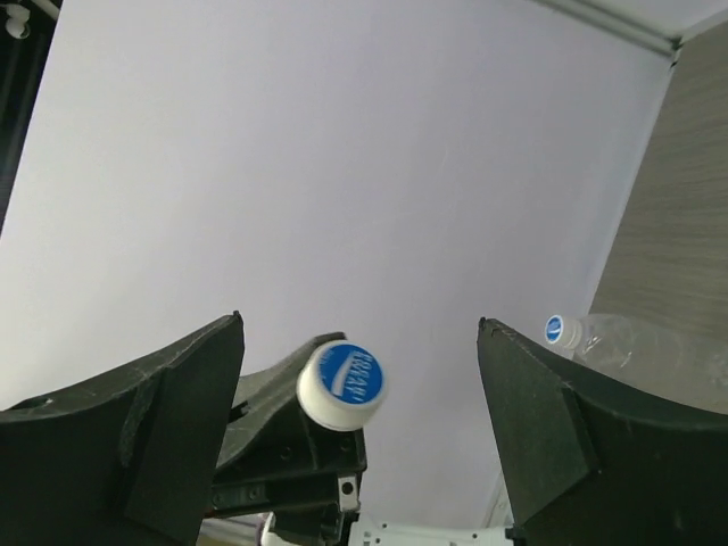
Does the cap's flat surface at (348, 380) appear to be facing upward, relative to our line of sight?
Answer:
Yep.
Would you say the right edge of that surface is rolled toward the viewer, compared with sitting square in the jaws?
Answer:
Nope.
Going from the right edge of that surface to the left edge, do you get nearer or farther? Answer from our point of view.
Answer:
Nearer.
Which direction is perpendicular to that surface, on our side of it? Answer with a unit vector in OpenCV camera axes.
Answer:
x=0.24, y=-0.69, z=-0.68
